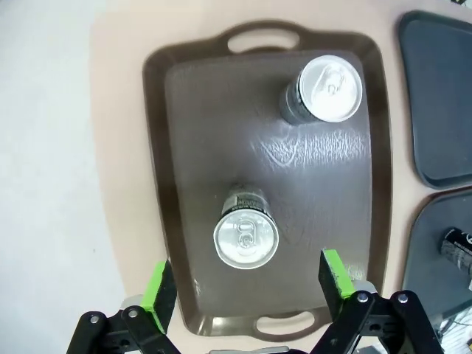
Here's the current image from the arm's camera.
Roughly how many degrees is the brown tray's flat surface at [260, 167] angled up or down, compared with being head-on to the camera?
Down by 7 degrees
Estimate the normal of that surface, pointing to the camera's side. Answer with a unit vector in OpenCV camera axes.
(-0.03, 0.17, -0.99)
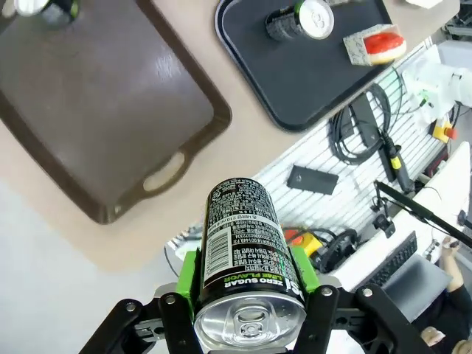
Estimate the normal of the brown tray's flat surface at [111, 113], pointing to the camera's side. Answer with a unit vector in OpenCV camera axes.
(0.28, 0.38, -0.88)
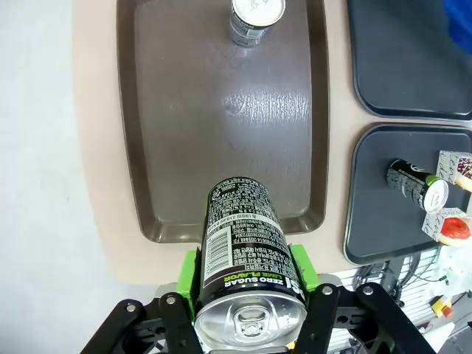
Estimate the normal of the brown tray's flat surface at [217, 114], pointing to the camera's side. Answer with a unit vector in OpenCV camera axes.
(0.05, 0.30, -0.95)
